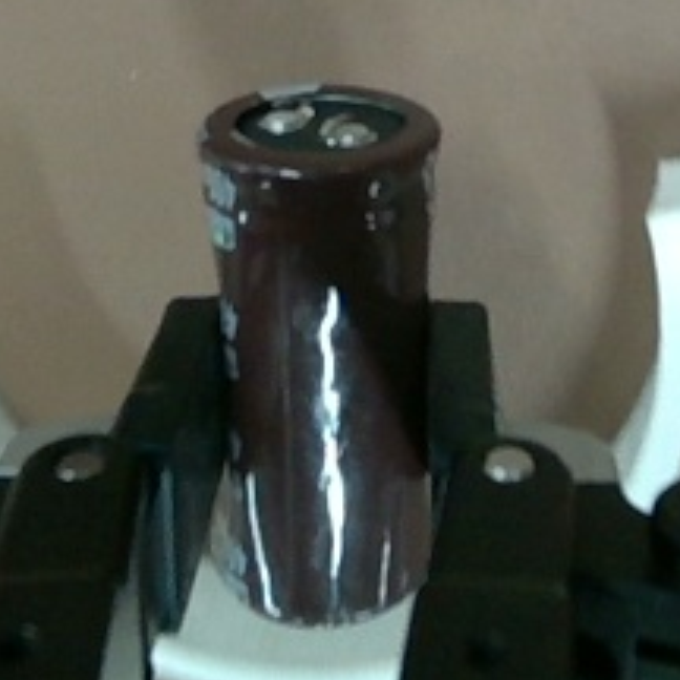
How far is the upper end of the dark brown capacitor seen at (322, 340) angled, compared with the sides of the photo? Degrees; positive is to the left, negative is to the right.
5
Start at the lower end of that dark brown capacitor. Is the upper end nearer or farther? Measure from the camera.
nearer
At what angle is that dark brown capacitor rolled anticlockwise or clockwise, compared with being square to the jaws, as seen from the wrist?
2 deg anticlockwise
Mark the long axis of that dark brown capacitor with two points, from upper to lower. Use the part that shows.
(301, 87) and (344, 623)
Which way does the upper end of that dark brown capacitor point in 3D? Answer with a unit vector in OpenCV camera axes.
(-0.08, -0.88, -0.46)
